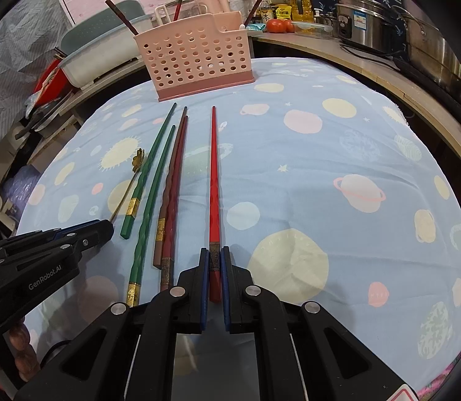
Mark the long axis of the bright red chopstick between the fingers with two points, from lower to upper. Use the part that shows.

(215, 302) and (213, 106)

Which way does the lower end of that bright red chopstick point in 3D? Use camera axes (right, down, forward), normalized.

x=0.06, y=0.79, z=-0.62

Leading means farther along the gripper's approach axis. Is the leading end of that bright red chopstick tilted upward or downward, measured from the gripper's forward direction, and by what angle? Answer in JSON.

{"direction": "up", "degrees": 39}

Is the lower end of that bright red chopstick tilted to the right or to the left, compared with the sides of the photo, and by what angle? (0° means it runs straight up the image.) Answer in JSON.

{"direction": "none", "degrees": 0}

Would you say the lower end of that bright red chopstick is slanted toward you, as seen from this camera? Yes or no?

yes

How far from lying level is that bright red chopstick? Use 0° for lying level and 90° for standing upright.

2 deg

